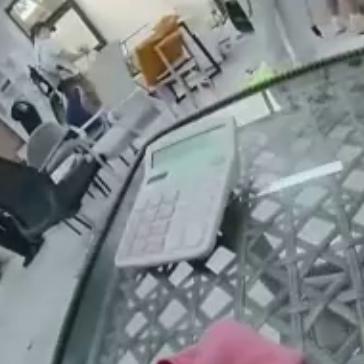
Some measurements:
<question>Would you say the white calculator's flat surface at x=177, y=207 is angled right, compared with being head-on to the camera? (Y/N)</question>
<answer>N</answer>
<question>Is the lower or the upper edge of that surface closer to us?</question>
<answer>lower</answer>
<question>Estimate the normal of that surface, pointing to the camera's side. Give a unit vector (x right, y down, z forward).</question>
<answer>(-0.63, -0.59, -0.50)</answer>
